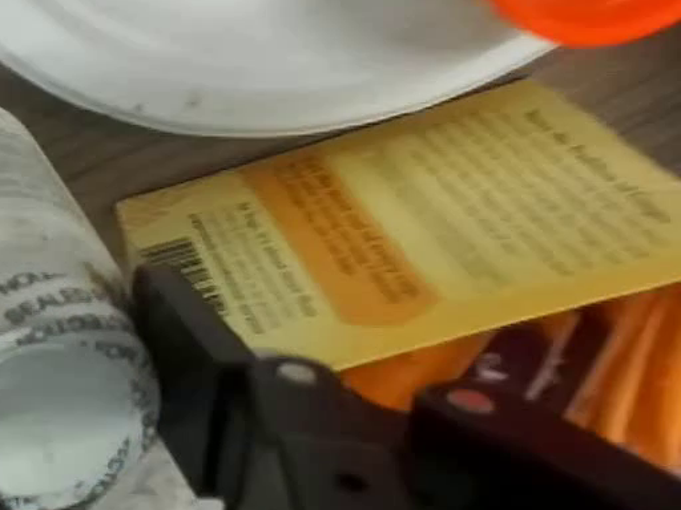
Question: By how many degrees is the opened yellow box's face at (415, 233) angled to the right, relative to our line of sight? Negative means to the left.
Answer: -3

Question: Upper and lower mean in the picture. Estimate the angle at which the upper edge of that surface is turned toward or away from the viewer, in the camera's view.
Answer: 49 degrees away.

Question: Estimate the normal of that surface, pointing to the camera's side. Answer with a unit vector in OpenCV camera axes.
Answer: x=-0.07, y=-0.74, z=-0.67

